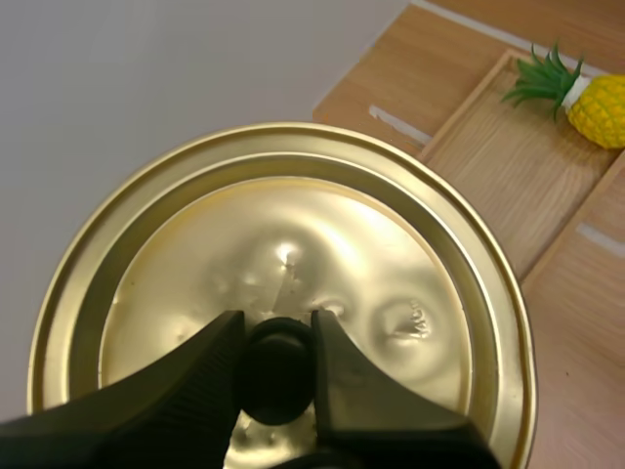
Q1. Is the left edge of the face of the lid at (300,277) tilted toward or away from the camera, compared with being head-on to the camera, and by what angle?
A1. 5° away.

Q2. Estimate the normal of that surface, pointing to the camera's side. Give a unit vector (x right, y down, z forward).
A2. x=-0.05, y=-0.12, z=-0.99

